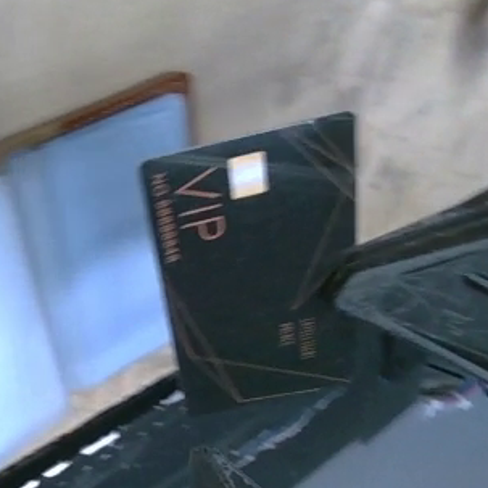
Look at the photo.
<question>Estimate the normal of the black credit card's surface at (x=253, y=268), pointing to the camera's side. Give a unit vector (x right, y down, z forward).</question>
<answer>[0.28, 0.39, -0.88]</answer>
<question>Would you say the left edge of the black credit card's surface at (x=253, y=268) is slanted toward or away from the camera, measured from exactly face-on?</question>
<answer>Toward</answer>
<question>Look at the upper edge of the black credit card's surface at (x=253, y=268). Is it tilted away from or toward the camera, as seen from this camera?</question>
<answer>Toward</answer>
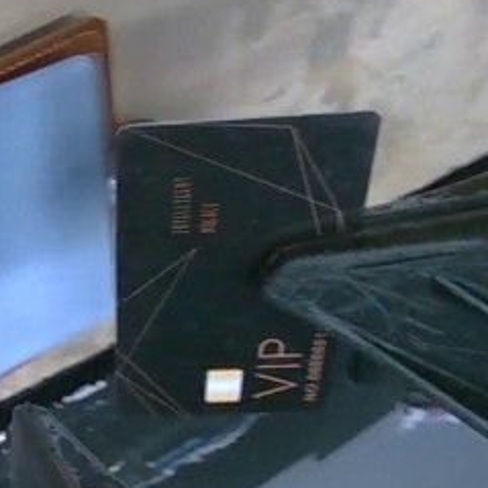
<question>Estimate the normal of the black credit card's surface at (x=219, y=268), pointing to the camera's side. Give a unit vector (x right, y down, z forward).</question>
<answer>[0.18, 0.53, -0.83]</answer>
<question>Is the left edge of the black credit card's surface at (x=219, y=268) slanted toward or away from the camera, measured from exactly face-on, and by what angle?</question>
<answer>Toward by 11°</answer>
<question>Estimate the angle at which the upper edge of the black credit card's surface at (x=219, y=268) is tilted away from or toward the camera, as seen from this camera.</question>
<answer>Toward by 34°</answer>
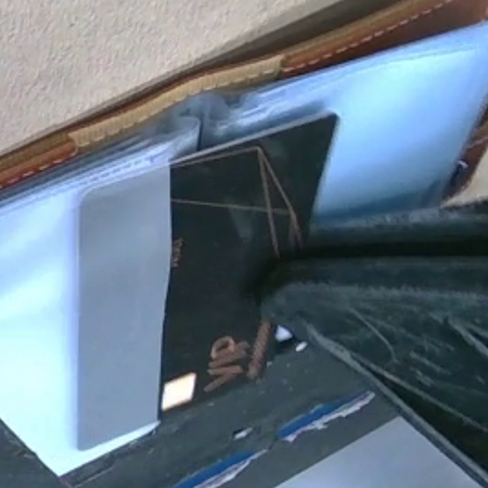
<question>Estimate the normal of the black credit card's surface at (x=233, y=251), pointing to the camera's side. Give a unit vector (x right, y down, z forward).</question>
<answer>[0.59, 0.63, -0.50]</answer>
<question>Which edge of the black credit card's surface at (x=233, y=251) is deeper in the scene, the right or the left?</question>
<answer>Right</answer>
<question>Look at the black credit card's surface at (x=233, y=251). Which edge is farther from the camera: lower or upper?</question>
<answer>Lower</answer>
